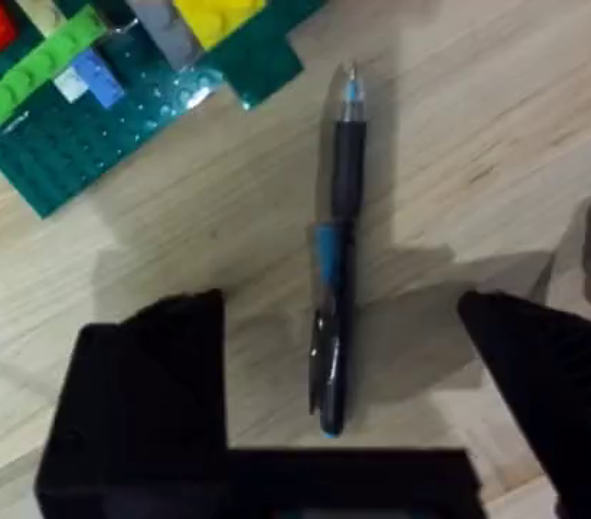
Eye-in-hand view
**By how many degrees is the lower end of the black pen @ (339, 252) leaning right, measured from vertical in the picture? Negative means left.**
-5

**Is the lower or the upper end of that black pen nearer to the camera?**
upper

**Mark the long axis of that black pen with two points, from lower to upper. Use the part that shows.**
(324, 435) and (355, 65)

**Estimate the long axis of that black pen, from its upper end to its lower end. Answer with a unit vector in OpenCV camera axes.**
x=-0.05, y=0.95, z=0.29

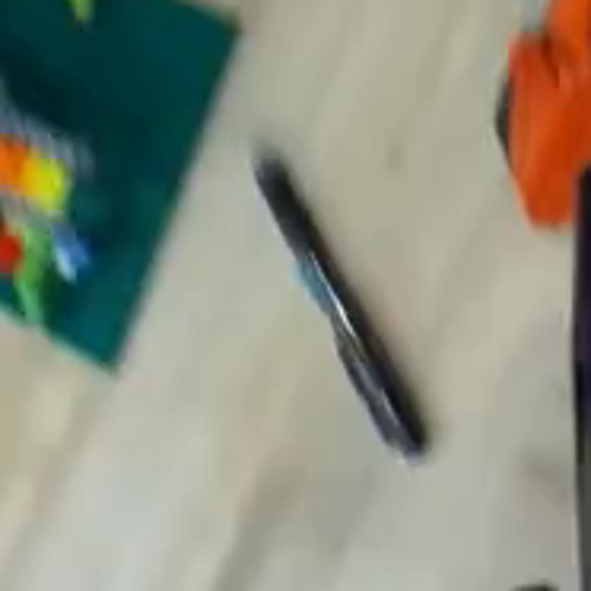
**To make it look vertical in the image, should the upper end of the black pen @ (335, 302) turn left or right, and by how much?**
turn it right by 27 deg

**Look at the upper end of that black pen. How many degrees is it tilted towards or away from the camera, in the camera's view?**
away by 2 deg

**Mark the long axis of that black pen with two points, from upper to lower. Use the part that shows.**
(258, 151) and (415, 458)

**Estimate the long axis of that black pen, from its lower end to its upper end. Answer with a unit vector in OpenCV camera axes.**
x=-0.46, y=-0.88, z=0.06

